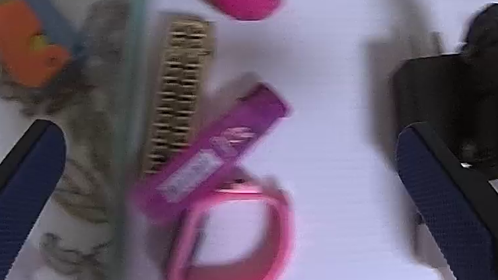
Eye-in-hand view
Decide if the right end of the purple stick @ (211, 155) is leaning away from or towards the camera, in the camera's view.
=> Away.
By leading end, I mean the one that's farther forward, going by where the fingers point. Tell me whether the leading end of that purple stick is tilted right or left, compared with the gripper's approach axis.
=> Right.
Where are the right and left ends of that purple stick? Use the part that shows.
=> (276, 93) and (144, 215)
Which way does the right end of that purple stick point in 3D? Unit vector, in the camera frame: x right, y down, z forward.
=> x=0.67, y=-0.68, z=0.30
